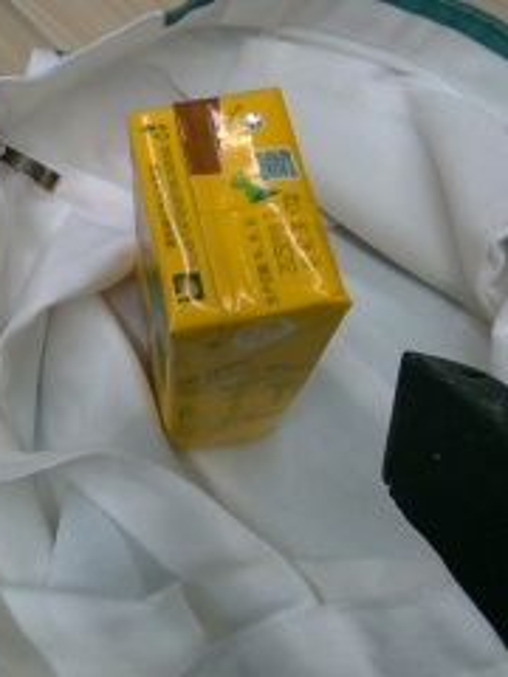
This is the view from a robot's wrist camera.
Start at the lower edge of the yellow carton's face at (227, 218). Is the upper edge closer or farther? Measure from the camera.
farther
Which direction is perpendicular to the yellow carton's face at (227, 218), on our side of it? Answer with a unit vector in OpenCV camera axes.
x=0.13, y=-0.40, z=-0.91
